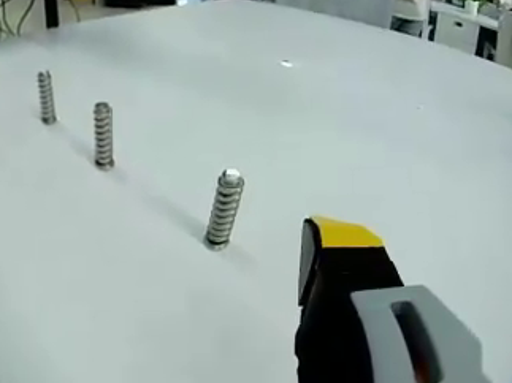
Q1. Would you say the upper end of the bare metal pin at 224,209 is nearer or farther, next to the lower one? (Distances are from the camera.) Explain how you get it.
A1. Ends: upper 234,170; lower 213,249
Axis, lower to upper (right, down, forward): (0.21, -0.75, -0.63)
Result: nearer

